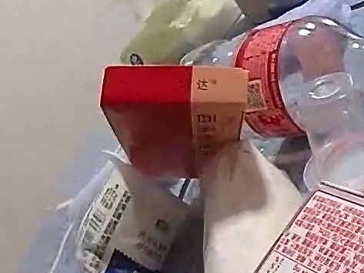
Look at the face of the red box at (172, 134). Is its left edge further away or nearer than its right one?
Further away.
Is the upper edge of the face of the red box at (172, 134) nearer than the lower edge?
Yep.
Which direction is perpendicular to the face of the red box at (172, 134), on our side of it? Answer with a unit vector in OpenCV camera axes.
(-0.08, 0.89, -0.46)
